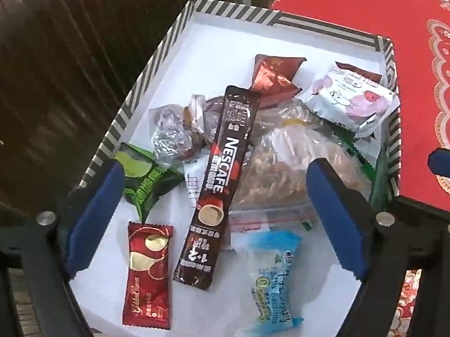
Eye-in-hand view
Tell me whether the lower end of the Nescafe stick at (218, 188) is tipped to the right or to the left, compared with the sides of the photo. Left
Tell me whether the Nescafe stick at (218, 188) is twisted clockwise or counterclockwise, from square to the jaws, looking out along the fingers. CW
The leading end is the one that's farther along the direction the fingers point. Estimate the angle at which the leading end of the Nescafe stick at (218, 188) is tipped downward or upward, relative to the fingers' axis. Up by 57 degrees
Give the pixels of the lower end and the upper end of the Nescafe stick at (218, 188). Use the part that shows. (187, 286) and (246, 88)
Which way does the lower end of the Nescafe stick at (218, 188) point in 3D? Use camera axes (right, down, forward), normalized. (-0.27, 0.96, -0.03)
